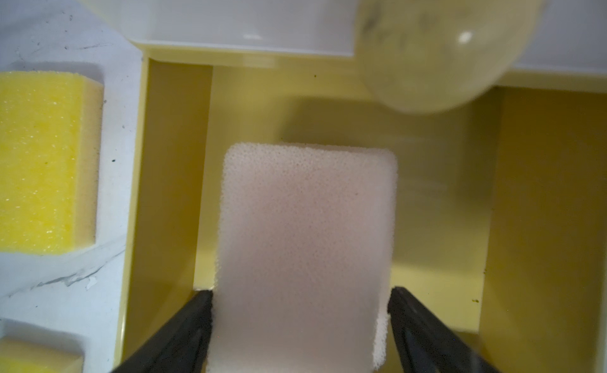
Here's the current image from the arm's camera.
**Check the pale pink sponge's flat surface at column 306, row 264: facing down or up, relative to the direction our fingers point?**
Up.

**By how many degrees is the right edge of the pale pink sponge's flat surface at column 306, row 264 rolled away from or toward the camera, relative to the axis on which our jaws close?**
1 degree toward the camera.

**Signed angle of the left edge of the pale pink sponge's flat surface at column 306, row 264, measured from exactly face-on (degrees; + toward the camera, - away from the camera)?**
0

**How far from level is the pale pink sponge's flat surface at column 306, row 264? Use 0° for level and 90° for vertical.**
4 degrees.

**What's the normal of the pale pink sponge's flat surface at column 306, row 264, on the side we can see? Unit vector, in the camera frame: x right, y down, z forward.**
x=-0.01, y=0.01, z=-1.00

